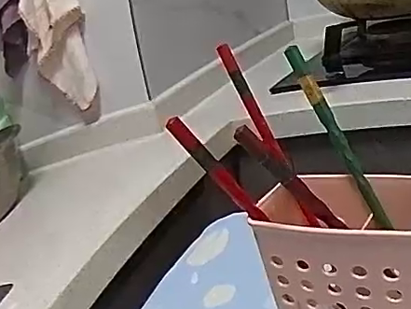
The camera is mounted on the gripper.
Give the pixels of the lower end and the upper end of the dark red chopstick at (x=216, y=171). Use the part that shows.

(x=265, y=224) and (x=168, y=118)

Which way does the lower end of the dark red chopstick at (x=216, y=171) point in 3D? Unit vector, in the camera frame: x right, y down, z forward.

x=0.66, y=0.70, z=0.27

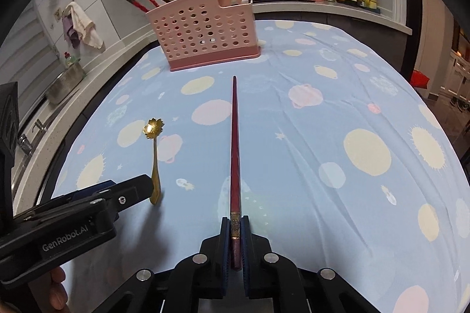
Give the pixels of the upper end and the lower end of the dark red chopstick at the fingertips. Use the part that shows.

(x=234, y=76) and (x=236, y=270)

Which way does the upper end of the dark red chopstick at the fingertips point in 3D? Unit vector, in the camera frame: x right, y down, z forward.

x=0.00, y=-0.77, z=0.64

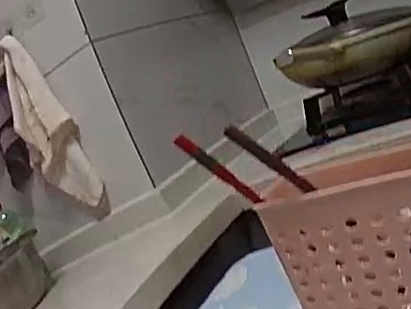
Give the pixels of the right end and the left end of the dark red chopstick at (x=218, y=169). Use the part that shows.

(x=261, y=203) and (x=175, y=137)

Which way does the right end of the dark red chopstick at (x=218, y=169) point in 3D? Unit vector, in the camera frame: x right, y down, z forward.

x=0.78, y=0.61, z=0.12

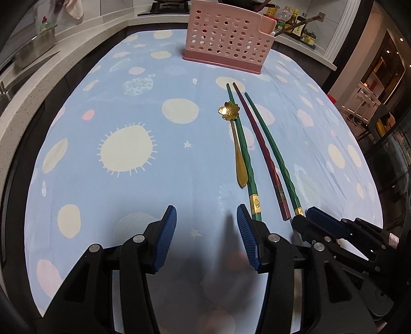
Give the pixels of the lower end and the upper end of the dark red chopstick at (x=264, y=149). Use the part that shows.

(x=287, y=220) and (x=233, y=82)

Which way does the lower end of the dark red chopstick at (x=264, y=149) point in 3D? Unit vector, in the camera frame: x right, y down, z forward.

x=0.14, y=0.87, z=-0.48

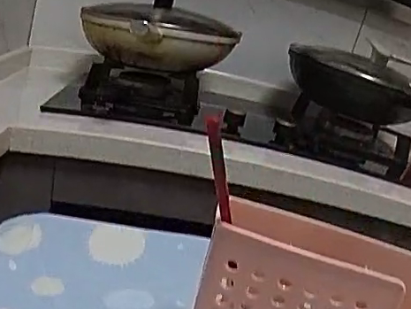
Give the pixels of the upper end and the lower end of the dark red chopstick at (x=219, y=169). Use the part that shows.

(x=211, y=114) and (x=226, y=223)

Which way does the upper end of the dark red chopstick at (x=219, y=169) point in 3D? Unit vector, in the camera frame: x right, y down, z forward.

x=-0.14, y=-0.86, z=-0.49

